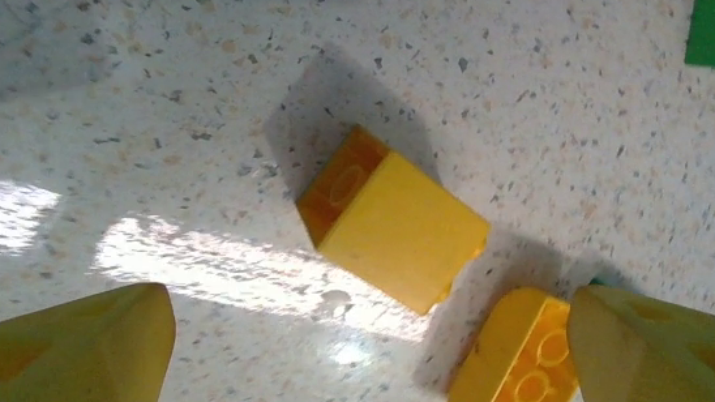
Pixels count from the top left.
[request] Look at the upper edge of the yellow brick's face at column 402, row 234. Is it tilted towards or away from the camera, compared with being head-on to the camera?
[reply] towards
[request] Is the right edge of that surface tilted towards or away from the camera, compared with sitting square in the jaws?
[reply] away
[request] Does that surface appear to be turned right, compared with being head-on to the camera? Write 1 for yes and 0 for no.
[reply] 1
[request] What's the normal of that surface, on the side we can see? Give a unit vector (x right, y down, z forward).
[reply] x=0.25, y=0.35, z=-0.90
